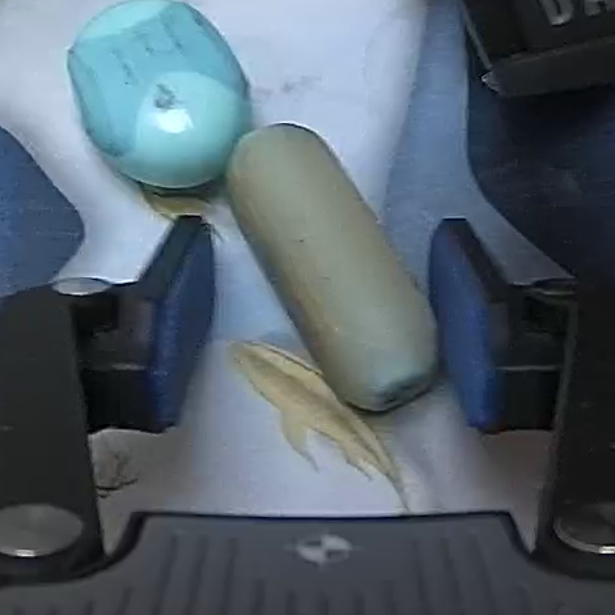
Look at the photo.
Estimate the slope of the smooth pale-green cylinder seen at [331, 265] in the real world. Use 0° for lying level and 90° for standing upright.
2 degrees
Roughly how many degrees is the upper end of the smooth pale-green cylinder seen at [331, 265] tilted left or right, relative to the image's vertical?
left by 31 degrees
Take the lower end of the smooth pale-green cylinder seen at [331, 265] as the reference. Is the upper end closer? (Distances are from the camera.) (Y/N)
N
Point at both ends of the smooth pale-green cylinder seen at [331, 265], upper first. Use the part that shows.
[252, 131] and [411, 397]
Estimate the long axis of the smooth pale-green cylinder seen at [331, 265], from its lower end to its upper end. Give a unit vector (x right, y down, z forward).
x=-0.47, y=-0.83, z=0.28
